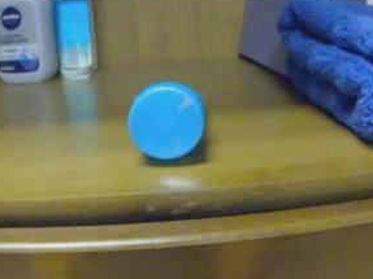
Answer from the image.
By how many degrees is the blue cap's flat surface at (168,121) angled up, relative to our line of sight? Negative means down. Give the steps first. Normal (right, down, forward): x=0.03, y=0.21, z=-0.98
Result: -9
